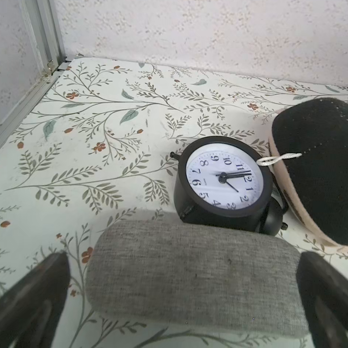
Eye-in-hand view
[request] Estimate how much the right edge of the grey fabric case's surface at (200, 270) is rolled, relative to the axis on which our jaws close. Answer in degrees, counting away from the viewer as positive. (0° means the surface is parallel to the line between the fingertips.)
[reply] 6
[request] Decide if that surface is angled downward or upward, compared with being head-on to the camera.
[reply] Up
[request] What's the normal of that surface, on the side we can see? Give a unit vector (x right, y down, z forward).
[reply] x=0.05, y=-0.50, z=-0.86
